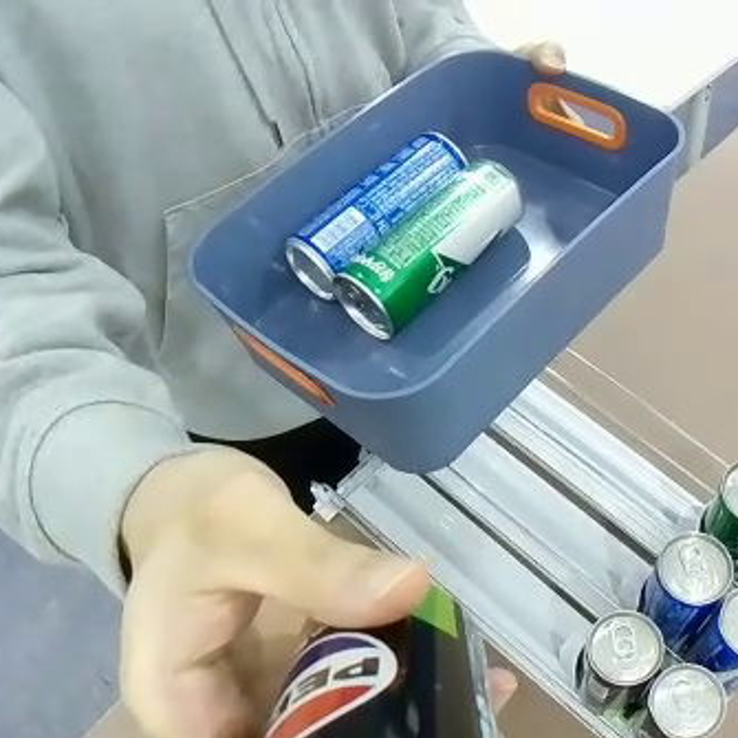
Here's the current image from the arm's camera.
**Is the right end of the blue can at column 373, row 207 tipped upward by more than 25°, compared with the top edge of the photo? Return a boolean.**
true

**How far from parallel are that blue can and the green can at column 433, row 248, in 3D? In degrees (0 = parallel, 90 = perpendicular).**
2°

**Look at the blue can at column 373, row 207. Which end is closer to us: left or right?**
left

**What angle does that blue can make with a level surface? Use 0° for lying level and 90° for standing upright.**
0°

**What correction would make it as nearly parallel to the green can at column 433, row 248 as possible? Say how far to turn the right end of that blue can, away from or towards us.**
turn it 1° towards us

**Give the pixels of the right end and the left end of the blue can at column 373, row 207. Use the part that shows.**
column 454, row 144 and column 294, row 272

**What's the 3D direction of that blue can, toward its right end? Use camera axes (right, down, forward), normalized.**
x=0.69, y=-0.65, z=0.30

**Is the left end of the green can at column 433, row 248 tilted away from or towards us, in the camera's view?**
towards

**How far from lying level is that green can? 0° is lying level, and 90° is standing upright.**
2°

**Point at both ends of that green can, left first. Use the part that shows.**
column 356, row 321 and column 513, row 176

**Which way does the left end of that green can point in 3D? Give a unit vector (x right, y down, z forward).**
x=-0.68, y=0.68, z=-0.28

